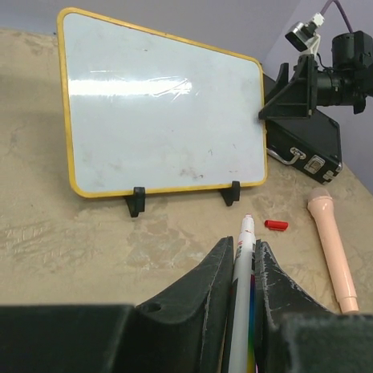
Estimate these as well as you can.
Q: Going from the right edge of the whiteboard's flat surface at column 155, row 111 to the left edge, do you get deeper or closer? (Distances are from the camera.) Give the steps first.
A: Normal (right, down, forward): [0.48, -0.01, -0.88]
Result: Closer
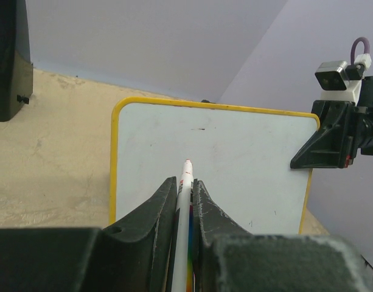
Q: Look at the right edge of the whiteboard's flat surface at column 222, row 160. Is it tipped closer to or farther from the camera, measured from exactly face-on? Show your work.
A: Normal (right, down, forward): [0.44, 0.15, -0.88]
Result: Farther from the camera
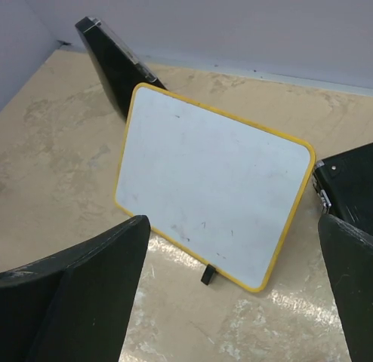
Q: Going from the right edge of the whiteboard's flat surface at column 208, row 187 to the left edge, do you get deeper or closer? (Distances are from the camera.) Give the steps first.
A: Normal (right, down, forward): [-0.61, 0.11, -0.78]
Result: Deeper
